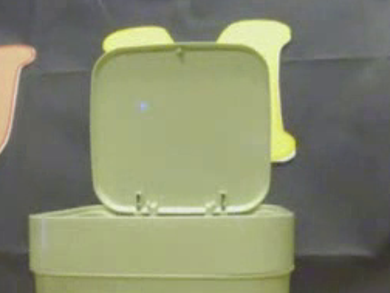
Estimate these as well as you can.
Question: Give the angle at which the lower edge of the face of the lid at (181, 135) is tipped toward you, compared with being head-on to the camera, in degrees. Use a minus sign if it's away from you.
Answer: 3

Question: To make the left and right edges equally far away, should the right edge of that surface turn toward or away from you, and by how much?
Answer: Turn it 6° away from me.

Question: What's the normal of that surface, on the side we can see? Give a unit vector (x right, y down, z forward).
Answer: x=-0.08, y=-0.02, z=-1.00

